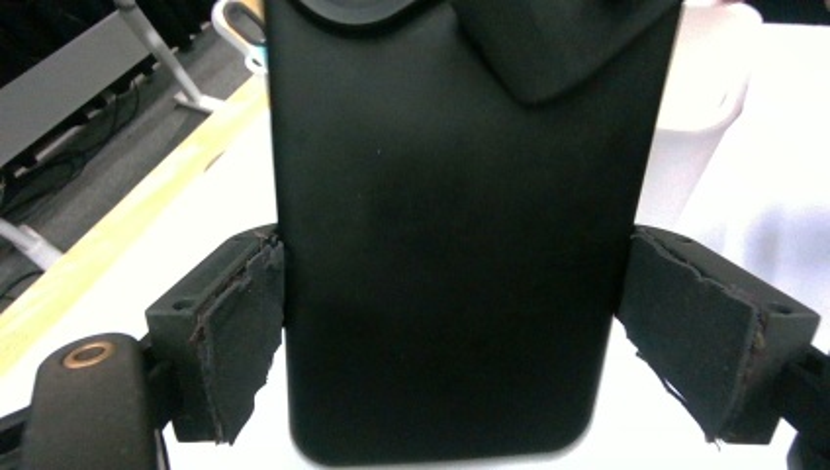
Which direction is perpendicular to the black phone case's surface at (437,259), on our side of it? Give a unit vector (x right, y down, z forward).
(0.03, 0.27, -0.96)
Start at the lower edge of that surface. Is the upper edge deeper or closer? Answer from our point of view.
closer
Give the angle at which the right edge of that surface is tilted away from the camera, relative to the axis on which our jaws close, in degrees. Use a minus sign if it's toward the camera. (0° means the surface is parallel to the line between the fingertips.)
2
